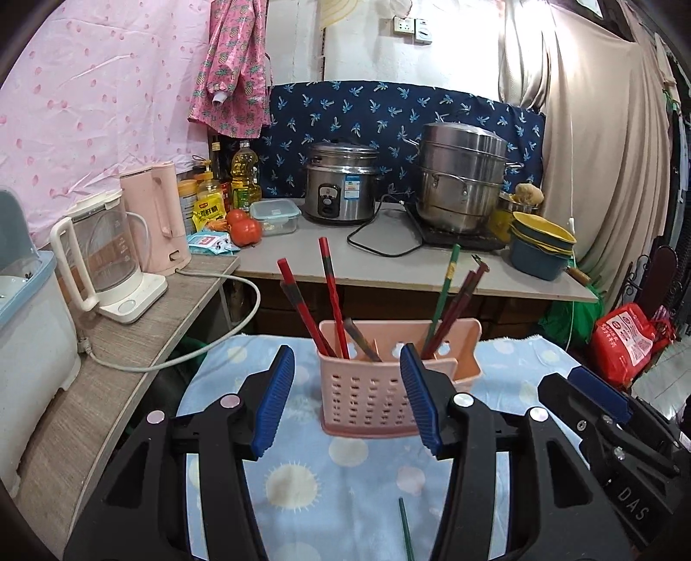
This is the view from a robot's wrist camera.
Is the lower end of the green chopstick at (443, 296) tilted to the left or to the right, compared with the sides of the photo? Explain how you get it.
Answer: Ends: lower (425, 347); upper (457, 244)
Result: to the left
